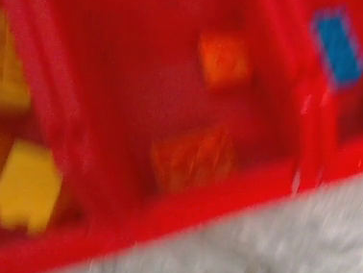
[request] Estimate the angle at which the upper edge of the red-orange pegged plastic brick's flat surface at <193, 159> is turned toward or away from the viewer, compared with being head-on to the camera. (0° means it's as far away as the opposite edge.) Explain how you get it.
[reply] Normal (right, down, forward): (-0.08, -0.16, -0.98)
Result: 6 deg away.
